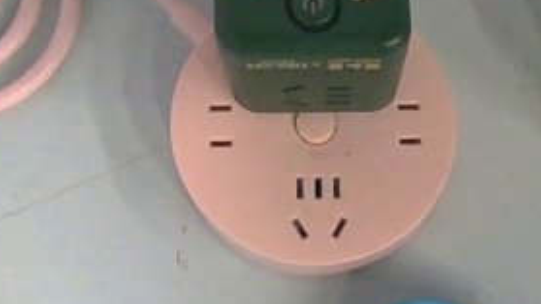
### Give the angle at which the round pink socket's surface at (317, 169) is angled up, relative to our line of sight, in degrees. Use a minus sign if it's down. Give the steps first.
Normal (right, down, forward): (-0.02, -0.25, -0.97)
Result: 13

